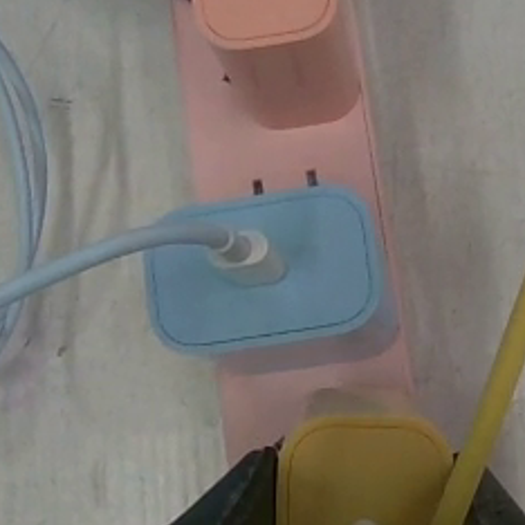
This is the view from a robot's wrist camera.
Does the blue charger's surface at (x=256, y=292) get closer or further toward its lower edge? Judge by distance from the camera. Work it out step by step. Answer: Normal (right, down, forward): (-0.24, -0.19, -0.95)
Result: closer
